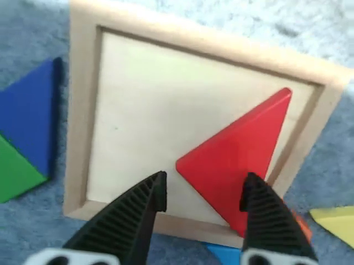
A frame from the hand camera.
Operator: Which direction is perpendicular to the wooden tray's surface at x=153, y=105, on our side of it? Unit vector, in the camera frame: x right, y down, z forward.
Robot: (-0.04, 0.45, -0.89)
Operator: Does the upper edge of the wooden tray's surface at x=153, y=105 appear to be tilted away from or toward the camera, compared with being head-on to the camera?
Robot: toward
